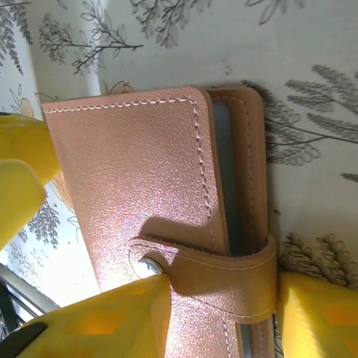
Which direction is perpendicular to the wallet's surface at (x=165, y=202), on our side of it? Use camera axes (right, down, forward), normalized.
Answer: (-0.64, 0.32, -0.70)
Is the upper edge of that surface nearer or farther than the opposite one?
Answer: nearer
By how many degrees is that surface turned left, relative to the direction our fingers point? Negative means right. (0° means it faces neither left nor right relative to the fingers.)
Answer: 33
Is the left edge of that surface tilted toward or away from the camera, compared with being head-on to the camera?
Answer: away
